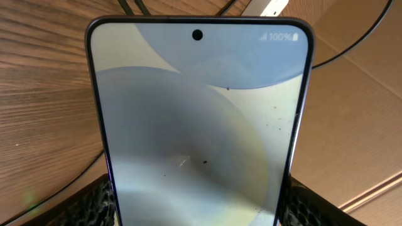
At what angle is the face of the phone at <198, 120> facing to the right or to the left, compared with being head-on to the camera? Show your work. Normal (right, down, forward): (-0.03, 0.35, -0.93)
Result: 3° left
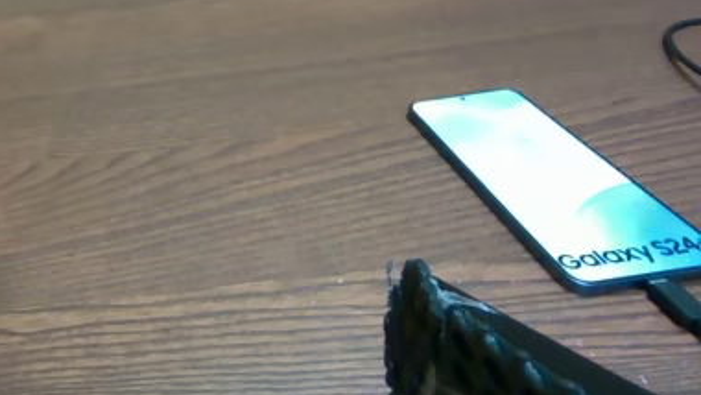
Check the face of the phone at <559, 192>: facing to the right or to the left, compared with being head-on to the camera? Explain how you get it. Normal (right, down, forward): (0.09, -0.75, -0.66)
Result: right
